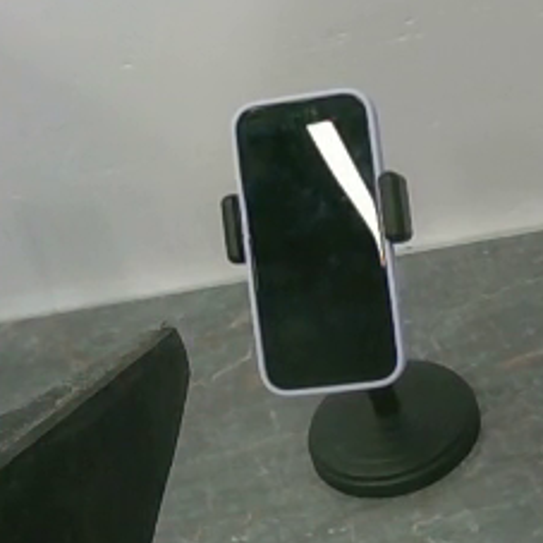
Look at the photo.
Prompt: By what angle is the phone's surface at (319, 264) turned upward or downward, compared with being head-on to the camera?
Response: down by 5 degrees

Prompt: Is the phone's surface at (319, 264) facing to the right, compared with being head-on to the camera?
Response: no

